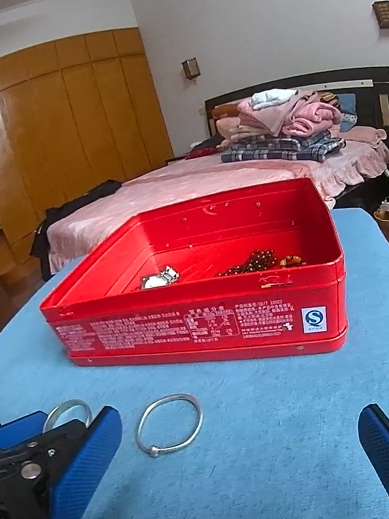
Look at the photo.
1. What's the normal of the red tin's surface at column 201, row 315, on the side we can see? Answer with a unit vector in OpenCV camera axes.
(-0.25, 0.46, -0.85)
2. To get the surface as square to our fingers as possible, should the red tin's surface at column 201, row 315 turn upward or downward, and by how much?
turn it upward by 25°
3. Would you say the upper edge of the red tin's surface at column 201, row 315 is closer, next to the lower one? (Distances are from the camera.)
yes
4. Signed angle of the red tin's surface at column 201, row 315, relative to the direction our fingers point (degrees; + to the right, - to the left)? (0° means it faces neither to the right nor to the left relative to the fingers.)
-8
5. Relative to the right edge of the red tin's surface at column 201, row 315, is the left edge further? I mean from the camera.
yes
